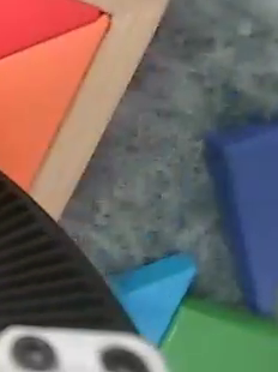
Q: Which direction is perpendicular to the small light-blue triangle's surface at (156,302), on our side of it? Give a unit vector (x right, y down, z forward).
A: (0.29, 0.35, -0.89)
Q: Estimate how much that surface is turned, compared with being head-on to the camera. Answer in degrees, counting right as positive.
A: 19
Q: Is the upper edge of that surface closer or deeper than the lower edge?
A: closer
